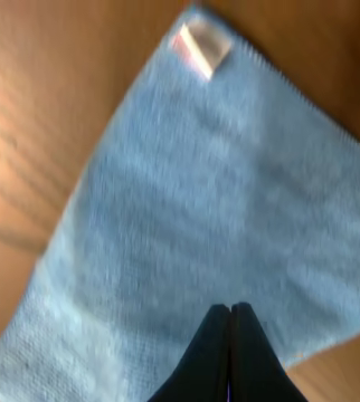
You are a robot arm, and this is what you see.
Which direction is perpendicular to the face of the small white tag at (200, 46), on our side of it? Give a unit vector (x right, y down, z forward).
(0.13, 0.34, -0.93)
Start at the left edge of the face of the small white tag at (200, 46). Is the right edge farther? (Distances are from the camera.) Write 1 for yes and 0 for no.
1
